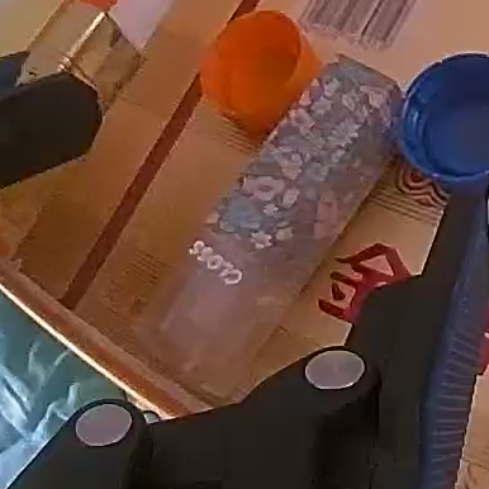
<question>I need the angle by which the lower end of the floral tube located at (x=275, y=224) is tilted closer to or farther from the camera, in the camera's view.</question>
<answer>4 deg closer to the camera</answer>
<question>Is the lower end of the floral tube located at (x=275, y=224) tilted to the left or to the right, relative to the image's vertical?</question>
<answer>To the left</answer>
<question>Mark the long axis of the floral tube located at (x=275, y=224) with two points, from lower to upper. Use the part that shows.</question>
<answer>(x=175, y=380) and (x=381, y=70)</answer>
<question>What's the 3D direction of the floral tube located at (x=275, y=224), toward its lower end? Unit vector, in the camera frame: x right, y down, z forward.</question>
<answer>(-0.57, 0.82, -0.03)</answer>
